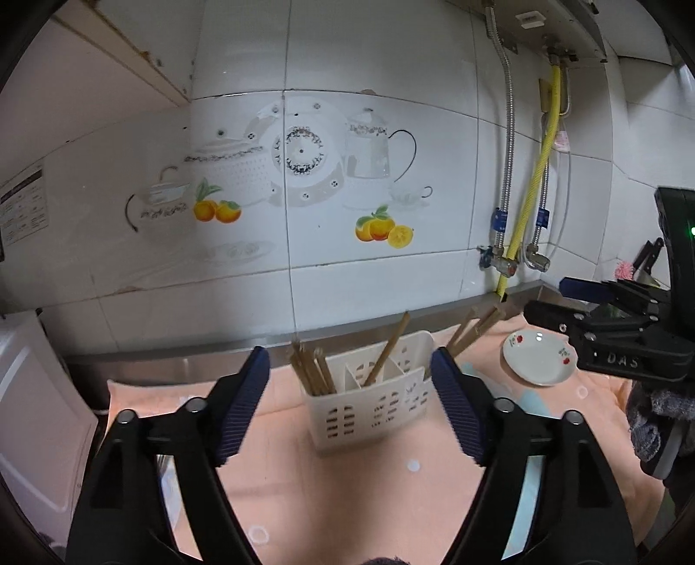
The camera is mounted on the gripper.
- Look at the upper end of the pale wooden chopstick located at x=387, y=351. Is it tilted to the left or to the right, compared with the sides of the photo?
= right
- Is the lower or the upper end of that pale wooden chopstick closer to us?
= upper
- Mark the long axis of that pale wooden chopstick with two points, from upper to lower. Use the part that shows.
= x=409, y=312 and x=364, y=388
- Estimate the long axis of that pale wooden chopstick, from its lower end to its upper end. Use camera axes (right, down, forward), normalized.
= x=0.38, y=-0.86, z=-0.33
